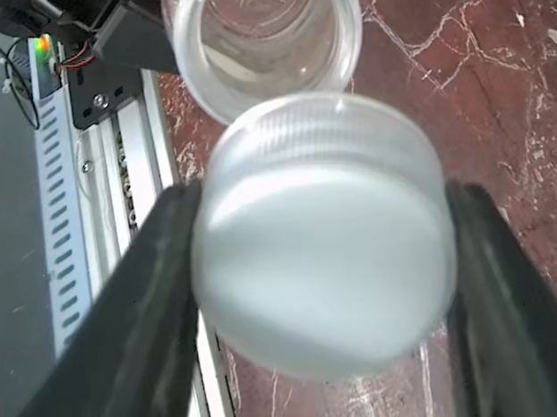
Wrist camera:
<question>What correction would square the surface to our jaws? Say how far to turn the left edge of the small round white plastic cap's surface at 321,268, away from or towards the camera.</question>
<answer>turn it 2° towards the camera</answer>
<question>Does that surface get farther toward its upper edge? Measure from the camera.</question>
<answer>no</answer>
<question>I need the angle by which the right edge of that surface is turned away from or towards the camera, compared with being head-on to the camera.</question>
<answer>4° towards</answer>
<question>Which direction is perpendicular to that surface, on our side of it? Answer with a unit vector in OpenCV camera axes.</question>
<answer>(-0.11, 0.57, -0.82)</answer>
